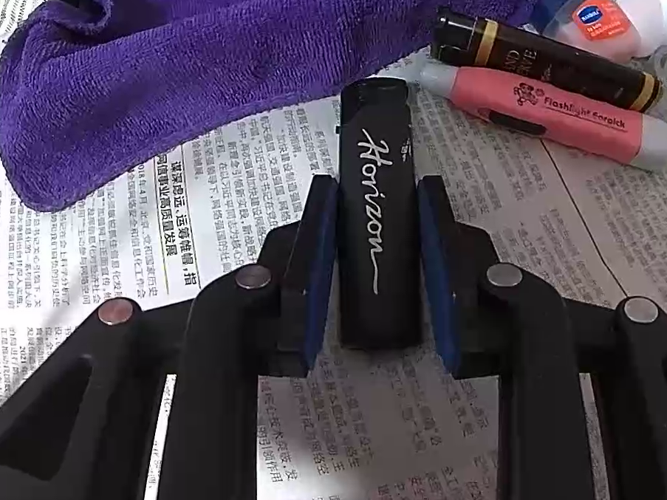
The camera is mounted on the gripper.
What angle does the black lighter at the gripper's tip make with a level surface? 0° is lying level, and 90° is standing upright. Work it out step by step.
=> Ends: upper 371,78; lower 382,349
Axis, lower to upper (right, down, forward): (0.00, -0.98, 0.20)
Up: (-0.07, -0.22, -0.97)
Result: 1°
